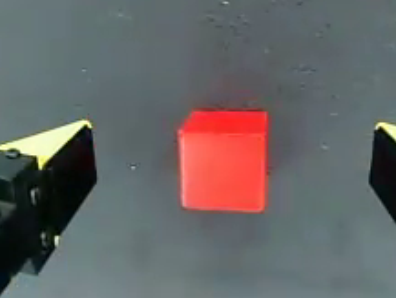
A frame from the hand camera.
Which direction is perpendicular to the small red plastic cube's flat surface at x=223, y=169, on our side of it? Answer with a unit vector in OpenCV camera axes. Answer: x=-0.19, y=0.36, z=-0.91
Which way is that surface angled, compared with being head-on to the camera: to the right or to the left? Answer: to the left
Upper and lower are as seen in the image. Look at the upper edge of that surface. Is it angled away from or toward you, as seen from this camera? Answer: toward me
